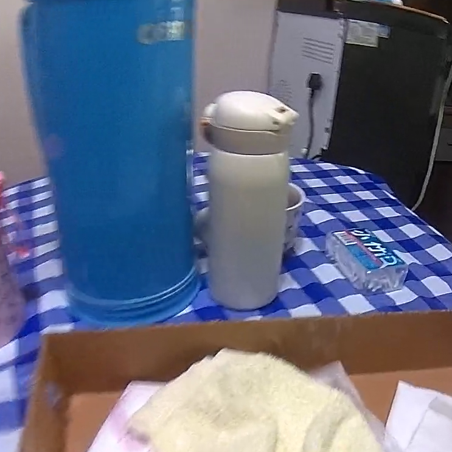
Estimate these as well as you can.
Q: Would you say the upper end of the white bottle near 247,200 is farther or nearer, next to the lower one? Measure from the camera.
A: Nearer.
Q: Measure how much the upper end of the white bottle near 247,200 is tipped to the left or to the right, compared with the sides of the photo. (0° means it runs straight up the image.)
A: Right by 3 degrees.
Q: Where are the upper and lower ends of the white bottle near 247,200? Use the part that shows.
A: 254,91 and 241,309
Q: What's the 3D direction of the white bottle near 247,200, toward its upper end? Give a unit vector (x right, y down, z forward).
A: [0.02, -0.88, -0.47]
